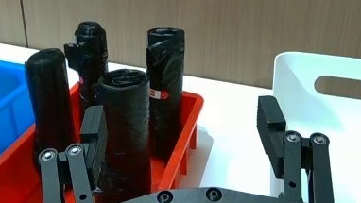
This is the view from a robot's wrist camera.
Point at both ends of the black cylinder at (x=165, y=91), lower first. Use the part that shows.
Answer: (x=165, y=160) and (x=165, y=28)
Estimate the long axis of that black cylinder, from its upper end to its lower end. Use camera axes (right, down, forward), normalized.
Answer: x=-0.01, y=0.88, z=0.47
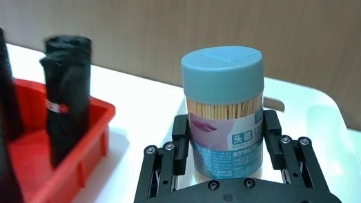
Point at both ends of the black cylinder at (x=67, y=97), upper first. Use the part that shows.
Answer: (x=68, y=35) and (x=66, y=164)
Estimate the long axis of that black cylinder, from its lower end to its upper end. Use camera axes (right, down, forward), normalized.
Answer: x=0.13, y=-0.83, z=-0.54
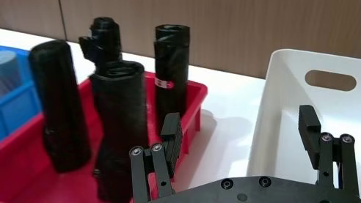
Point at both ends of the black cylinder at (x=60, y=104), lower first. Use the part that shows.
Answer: (x=74, y=169) and (x=46, y=41)
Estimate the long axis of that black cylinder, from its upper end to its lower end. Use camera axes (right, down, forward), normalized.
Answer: x=0.06, y=0.83, z=0.56
